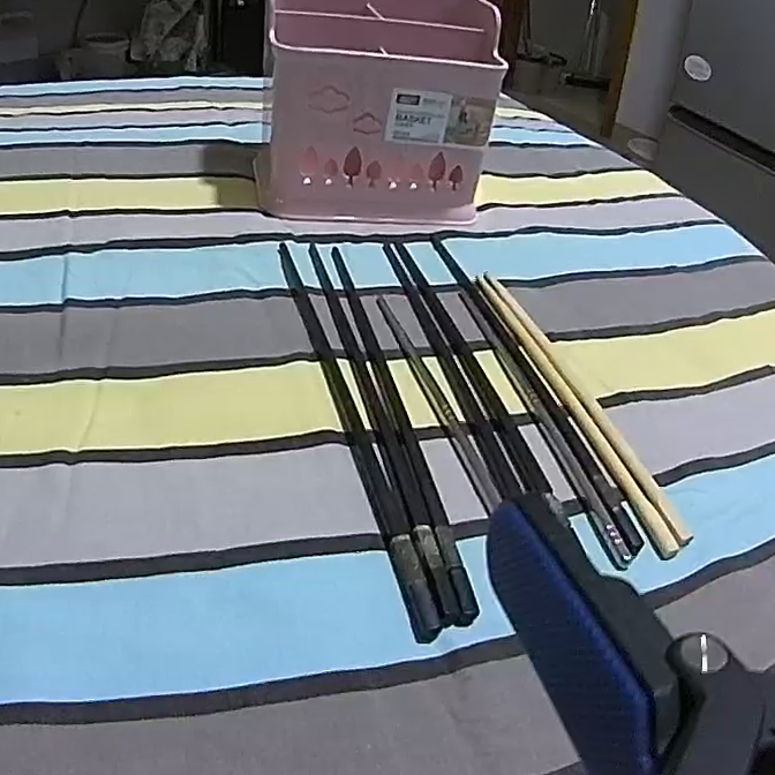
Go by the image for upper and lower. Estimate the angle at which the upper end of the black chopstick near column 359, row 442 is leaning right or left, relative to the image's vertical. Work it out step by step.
Ends: upper column 279, row 244; lower column 433, row 640
Result: left by 21 degrees

